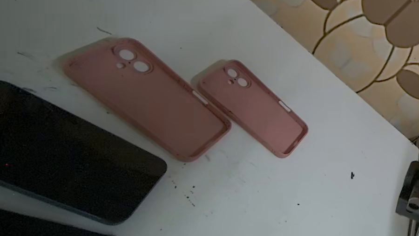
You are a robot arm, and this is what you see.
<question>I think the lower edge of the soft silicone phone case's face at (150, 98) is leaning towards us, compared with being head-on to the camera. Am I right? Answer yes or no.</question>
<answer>yes</answer>
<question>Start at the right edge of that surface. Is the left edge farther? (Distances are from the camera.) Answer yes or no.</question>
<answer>no</answer>
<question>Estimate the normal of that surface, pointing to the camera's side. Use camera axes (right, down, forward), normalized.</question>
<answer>x=0.35, y=-0.49, z=-0.80</answer>
